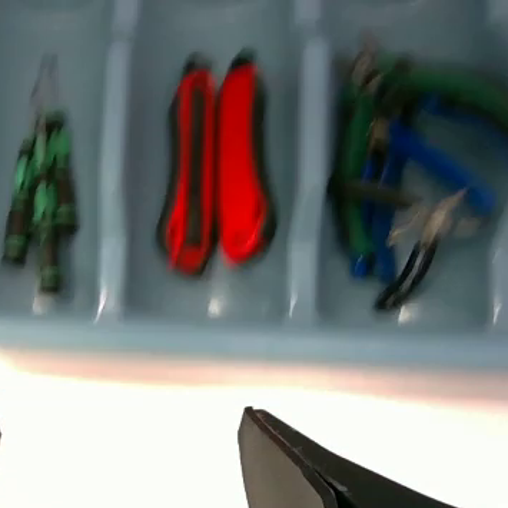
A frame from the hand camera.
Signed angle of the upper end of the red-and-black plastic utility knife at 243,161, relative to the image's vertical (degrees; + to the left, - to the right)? 3
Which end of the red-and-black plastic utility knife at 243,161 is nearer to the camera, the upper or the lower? The lower end.
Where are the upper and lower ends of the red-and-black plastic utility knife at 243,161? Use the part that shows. 237,51 and 248,262
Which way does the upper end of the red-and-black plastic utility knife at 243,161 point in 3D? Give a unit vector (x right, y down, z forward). x=-0.06, y=-0.94, z=0.34
